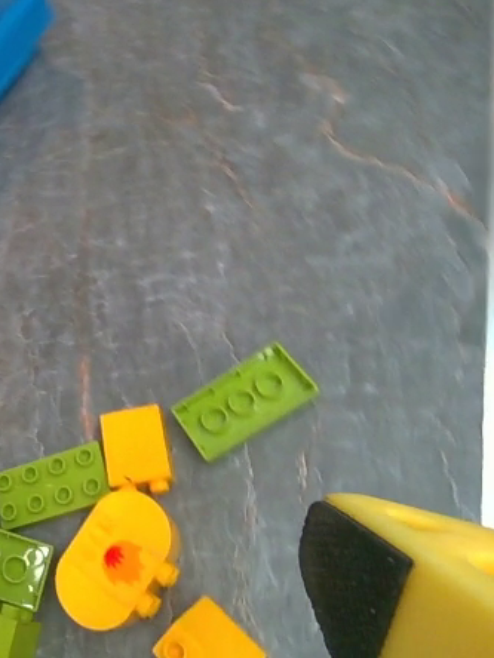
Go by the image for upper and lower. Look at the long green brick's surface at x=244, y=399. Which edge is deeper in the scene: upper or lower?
upper
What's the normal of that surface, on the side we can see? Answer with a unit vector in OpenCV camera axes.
(-0.10, -0.44, -0.89)
